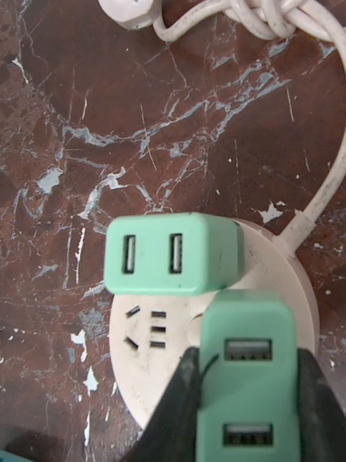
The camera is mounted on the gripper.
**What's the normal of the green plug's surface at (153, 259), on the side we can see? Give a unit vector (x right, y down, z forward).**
x=-0.46, y=-0.04, z=-0.89

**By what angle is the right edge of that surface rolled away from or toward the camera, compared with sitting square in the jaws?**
toward by 15°

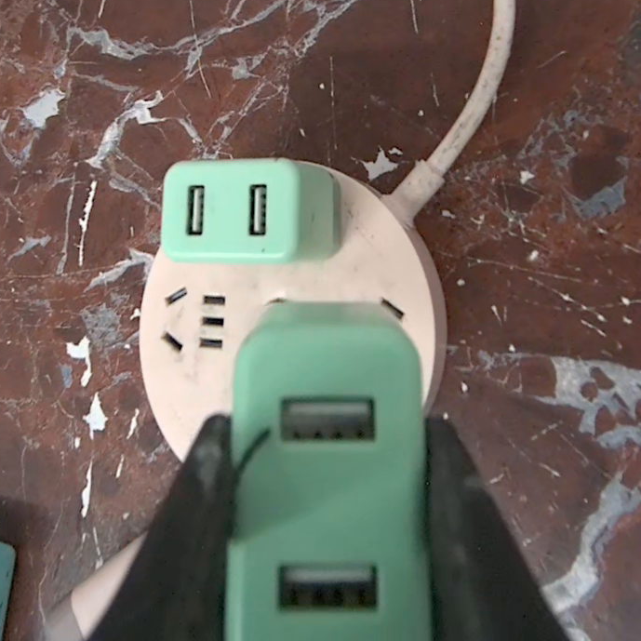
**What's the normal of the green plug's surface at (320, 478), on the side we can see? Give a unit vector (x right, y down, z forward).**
x=-0.01, y=0.10, z=-0.99

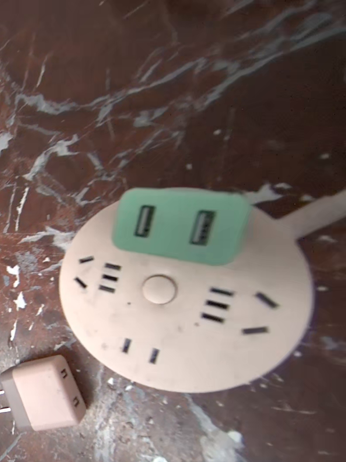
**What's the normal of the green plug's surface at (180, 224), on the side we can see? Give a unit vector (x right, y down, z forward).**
x=-0.06, y=0.00, z=-1.00

